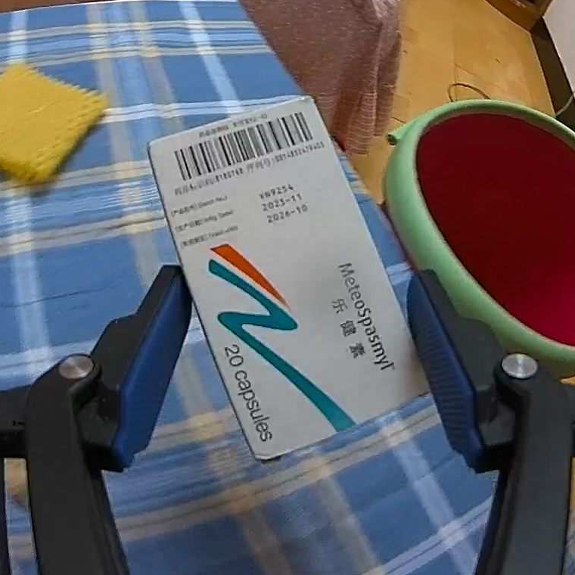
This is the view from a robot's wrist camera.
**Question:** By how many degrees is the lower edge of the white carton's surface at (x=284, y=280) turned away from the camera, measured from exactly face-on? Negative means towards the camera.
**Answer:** -7

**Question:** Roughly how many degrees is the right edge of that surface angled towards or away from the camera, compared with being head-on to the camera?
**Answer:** 4° away from the camera

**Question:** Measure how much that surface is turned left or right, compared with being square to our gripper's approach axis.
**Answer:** 7° right

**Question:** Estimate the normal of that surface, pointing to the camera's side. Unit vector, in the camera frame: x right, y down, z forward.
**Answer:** [0.08, -0.10, -0.99]

